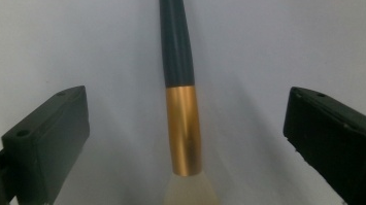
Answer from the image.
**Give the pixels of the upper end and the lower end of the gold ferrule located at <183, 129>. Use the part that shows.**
<179, 87> and <187, 175>

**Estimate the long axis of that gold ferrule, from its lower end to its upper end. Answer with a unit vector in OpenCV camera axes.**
(-0.09, -1.00, -0.02)

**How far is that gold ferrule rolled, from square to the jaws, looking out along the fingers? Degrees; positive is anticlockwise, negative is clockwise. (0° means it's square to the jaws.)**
6

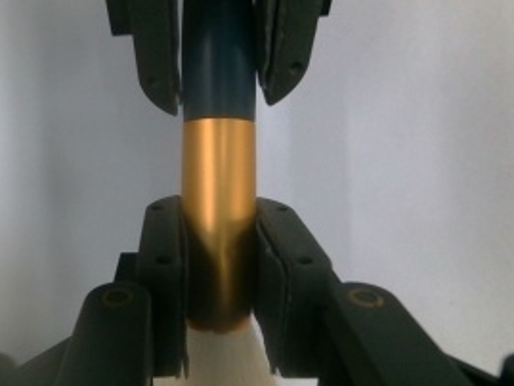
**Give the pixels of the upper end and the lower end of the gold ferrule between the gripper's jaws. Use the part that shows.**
<217, 119> and <220, 331>

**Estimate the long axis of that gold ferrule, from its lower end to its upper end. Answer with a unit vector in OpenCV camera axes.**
(-0.02, -1.00, 0.03)

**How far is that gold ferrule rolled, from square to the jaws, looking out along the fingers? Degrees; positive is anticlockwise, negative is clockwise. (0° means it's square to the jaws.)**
1

